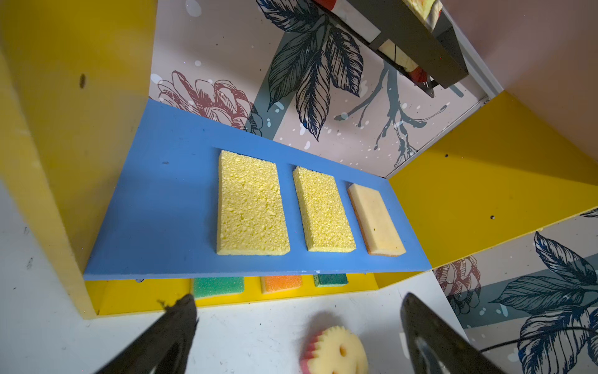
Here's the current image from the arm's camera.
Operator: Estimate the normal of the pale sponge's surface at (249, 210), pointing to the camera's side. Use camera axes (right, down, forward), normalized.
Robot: [0.53, -0.56, -0.64]
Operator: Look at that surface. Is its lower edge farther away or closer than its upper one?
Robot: Closer.
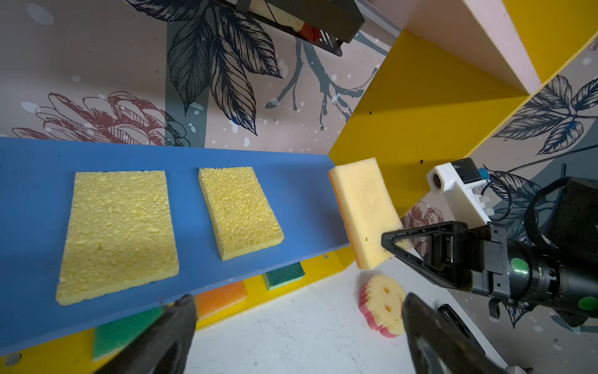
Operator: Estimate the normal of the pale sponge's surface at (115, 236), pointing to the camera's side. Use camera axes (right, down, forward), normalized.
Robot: [0.41, -0.67, -0.62]
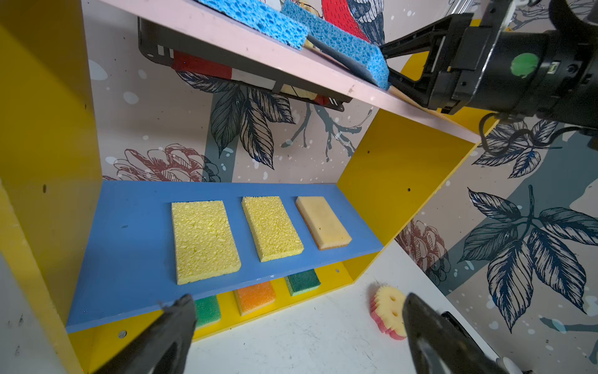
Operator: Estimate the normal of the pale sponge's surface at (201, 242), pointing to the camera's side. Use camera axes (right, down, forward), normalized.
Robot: [0.37, -0.76, -0.53]
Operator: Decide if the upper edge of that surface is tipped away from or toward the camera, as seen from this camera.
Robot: Away.
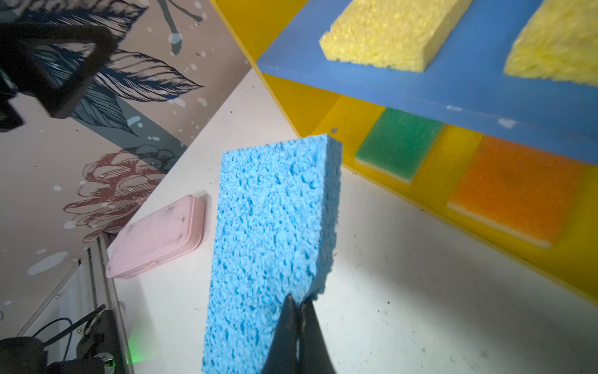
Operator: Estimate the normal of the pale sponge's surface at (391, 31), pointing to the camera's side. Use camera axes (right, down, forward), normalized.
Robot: [-0.43, -0.45, -0.78]
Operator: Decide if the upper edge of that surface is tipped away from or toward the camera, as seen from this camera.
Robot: Away.
